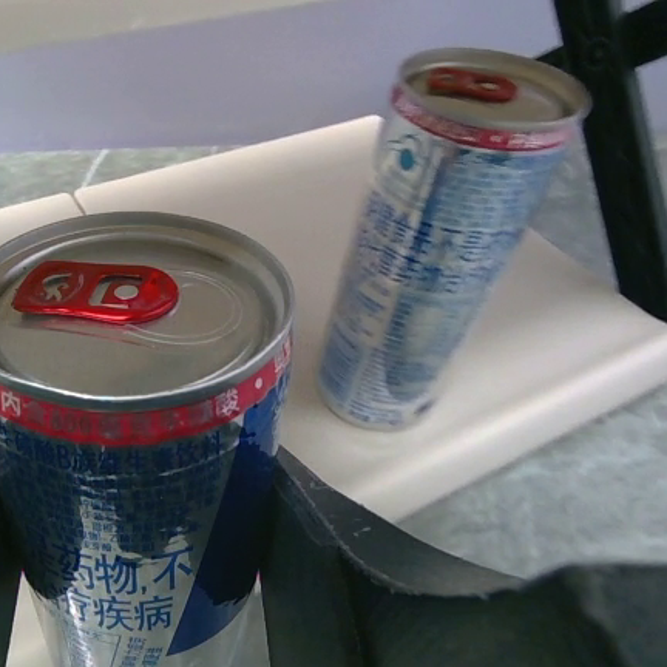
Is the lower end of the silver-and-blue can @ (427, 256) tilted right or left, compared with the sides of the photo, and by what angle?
23° left.
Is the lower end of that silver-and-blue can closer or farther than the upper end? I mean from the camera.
Farther.
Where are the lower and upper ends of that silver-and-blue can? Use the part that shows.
(357, 424) and (511, 55)
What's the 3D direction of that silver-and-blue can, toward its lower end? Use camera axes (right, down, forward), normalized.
x=-0.21, y=0.72, z=0.66
